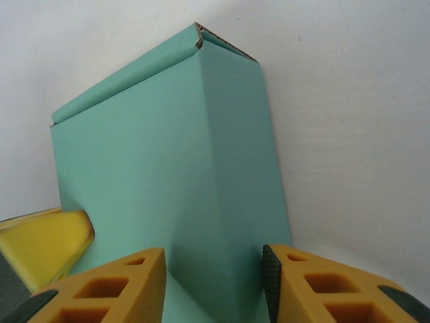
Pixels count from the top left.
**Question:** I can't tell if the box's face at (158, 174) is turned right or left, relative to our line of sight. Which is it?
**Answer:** Left

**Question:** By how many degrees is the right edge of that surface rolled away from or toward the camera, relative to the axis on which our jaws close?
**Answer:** 37 degrees toward the camera

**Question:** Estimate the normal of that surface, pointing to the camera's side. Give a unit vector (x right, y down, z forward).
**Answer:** x=-0.61, y=0.07, z=-0.79

